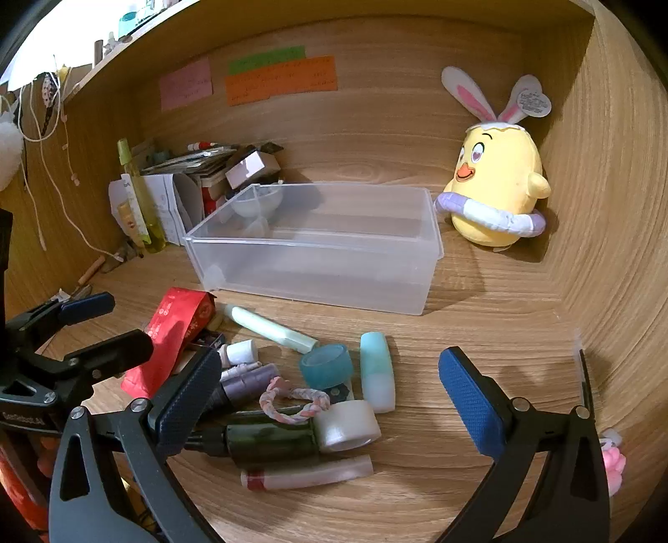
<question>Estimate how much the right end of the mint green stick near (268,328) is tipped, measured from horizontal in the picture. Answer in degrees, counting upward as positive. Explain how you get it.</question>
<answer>Ends: right (316,350); left (221,305)
Result: -25</answer>
